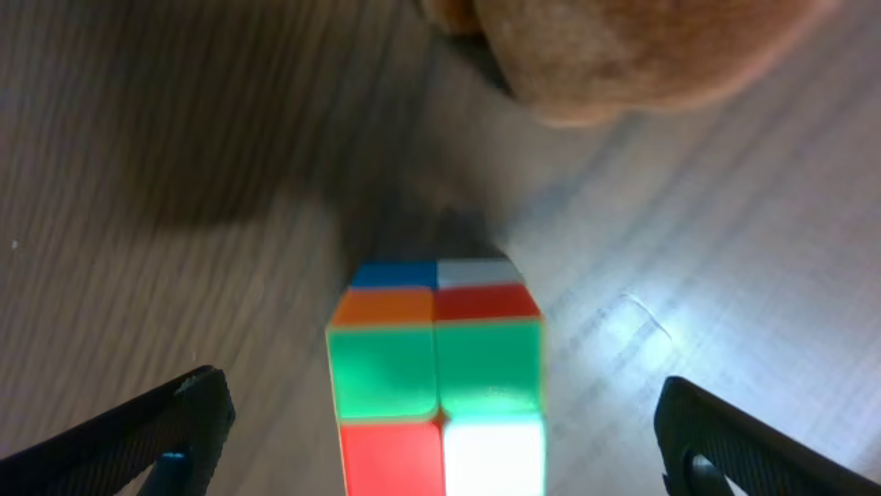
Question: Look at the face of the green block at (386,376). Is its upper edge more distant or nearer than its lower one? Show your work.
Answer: Normal (right, down, forward): x=0.00, y=0.21, z=-0.98
Result: Nearer

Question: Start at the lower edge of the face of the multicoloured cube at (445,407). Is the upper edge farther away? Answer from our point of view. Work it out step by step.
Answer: Normal (right, down, forward): x=-0.02, y=0.22, z=-0.98
Result: Nope

